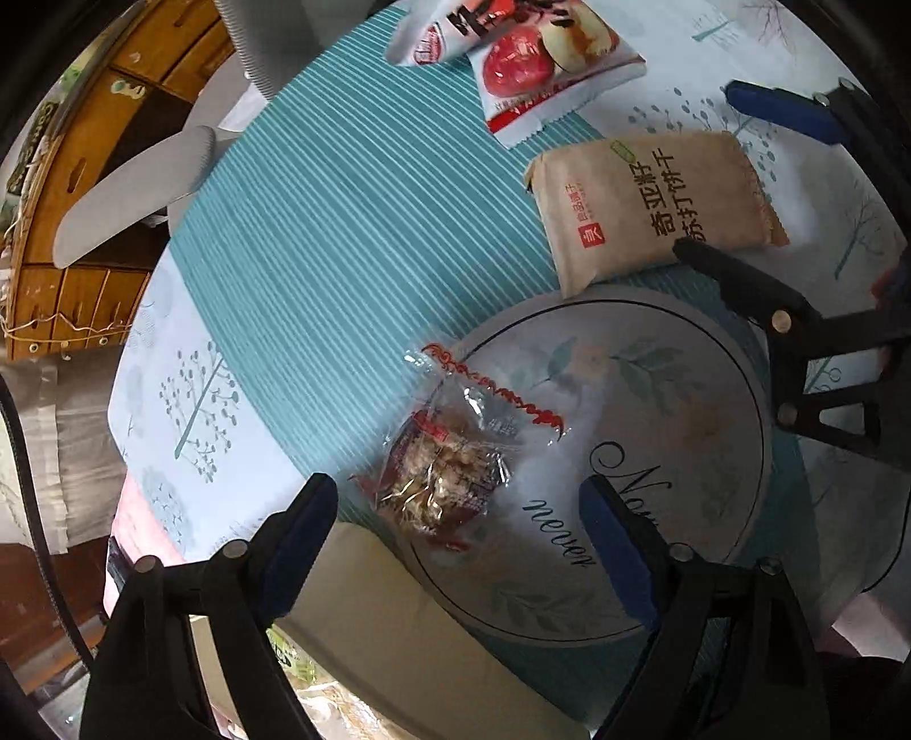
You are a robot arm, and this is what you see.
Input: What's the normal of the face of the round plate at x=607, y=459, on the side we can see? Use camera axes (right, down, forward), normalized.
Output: [-0.18, 0.10, -0.98]
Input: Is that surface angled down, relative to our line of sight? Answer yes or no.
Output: yes
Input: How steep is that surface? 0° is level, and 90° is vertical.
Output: 0 deg
